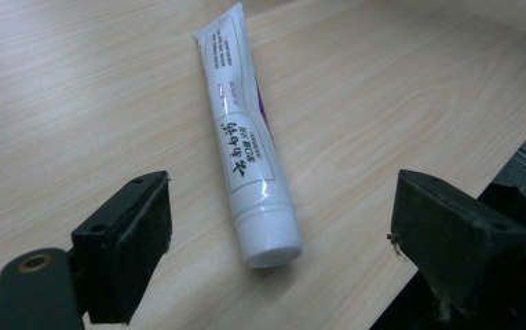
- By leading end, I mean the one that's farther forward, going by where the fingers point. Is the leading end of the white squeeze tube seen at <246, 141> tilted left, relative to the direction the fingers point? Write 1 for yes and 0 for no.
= 1
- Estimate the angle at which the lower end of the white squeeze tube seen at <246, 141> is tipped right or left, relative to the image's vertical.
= 13° right
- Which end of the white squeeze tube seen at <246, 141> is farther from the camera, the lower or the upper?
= the upper end
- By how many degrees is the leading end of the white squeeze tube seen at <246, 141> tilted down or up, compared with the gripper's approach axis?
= 37° up
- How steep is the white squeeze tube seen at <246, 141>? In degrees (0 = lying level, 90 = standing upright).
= 1°
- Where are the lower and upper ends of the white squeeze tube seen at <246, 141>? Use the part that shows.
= <275, 266> and <215, 8>
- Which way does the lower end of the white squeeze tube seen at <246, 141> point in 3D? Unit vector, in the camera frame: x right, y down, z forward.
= (0.21, 0.80, -0.57)
